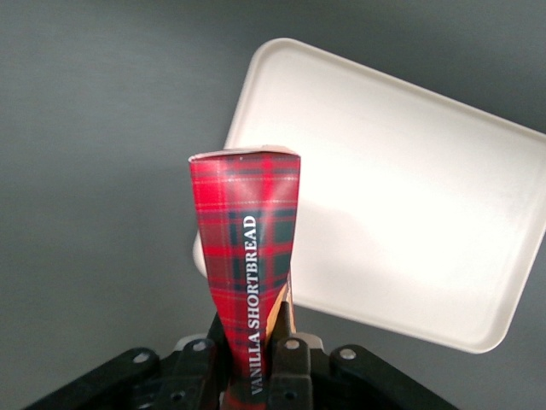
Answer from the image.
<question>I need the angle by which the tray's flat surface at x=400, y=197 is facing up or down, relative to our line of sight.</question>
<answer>Down by 4°.</answer>
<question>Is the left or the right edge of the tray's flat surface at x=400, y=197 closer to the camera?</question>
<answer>Left.</answer>
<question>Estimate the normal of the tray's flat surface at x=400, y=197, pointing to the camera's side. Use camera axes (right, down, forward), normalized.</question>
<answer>[0.09, 0.08, -0.99]</answer>
